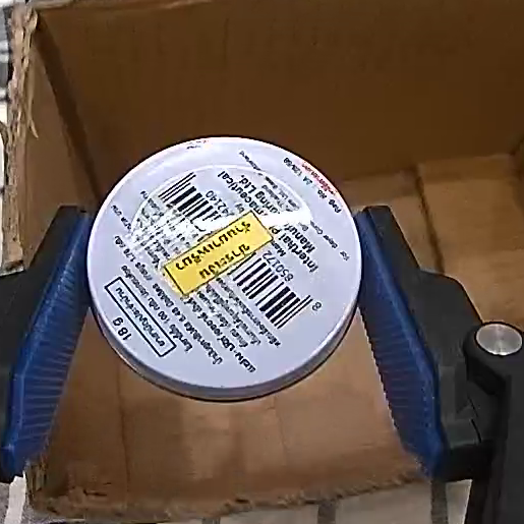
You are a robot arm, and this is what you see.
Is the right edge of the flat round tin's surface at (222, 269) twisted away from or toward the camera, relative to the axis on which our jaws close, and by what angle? 2 degrees toward the camera
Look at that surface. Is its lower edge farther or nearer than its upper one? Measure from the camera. nearer
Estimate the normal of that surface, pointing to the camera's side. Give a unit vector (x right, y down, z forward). [0.04, -0.33, -0.94]
